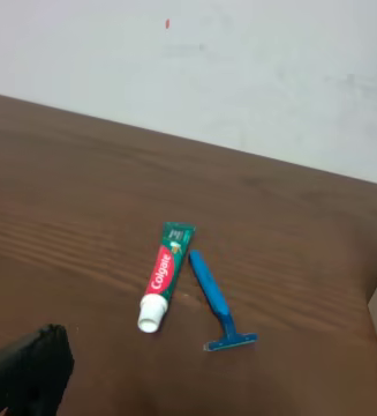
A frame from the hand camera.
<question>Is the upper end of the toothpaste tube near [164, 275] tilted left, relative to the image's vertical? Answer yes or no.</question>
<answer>no</answer>
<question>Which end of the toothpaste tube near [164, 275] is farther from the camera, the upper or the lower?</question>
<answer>upper</answer>
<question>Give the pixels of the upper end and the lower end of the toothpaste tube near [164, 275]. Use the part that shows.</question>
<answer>[181, 223] and [146, 332]</answer>
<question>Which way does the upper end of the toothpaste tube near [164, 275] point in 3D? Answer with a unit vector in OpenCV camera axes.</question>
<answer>[0.15, -0.49, 0.86]</answer>
